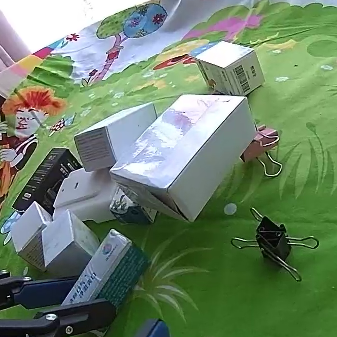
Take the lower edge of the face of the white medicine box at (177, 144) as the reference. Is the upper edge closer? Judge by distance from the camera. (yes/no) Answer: No.
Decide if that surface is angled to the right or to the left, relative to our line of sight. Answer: Left.
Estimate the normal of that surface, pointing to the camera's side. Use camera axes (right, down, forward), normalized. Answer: x=-0.47, y=-0.67, z=-0.58
